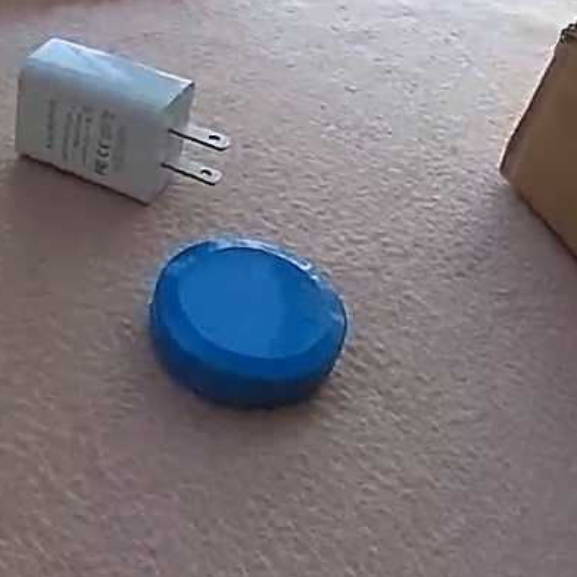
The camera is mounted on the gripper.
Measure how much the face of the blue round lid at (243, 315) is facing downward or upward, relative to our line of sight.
43 degrees up
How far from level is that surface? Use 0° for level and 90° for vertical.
1 degree
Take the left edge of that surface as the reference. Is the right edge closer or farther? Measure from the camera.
farther
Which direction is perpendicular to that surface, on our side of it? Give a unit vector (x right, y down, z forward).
x=0.25, y=-0.69, z=-0.68
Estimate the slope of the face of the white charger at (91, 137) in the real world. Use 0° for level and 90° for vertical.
89 degrees
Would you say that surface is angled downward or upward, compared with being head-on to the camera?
down
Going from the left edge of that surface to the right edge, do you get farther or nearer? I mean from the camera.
nearer
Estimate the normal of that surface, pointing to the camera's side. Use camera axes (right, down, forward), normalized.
x=-0.31, y=0.58, z=-0.75
